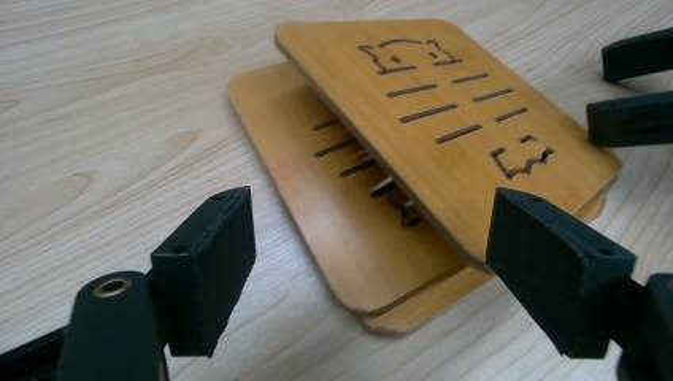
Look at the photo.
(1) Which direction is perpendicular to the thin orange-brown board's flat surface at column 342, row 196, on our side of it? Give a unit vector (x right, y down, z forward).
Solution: x=0.08, y=-0.52, z=-0.85
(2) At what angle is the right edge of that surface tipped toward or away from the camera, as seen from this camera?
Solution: 6 deg away.
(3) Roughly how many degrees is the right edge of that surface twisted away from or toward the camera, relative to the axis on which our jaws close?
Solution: 5 deg away.
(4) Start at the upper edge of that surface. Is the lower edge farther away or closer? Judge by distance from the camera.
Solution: Closer.
